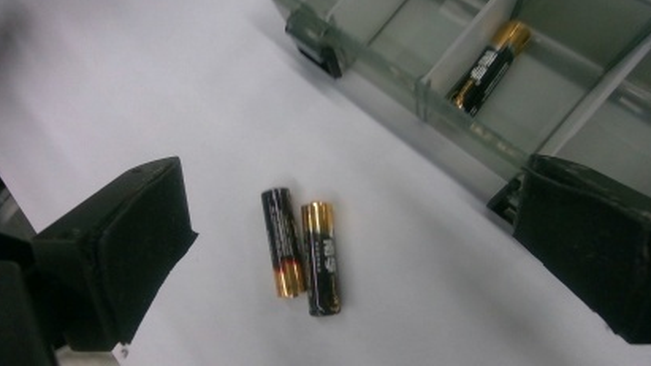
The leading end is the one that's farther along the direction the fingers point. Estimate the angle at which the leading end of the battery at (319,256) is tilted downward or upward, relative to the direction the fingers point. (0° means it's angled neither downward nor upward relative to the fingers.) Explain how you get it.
Ends: upper (314,201); lower (325,315)
Axis, lower to upper (right, down, forward): (-0.10, -0.99, 0.13)
Fingers: (0.00, -0.33, 0.94)
Result: 63° up
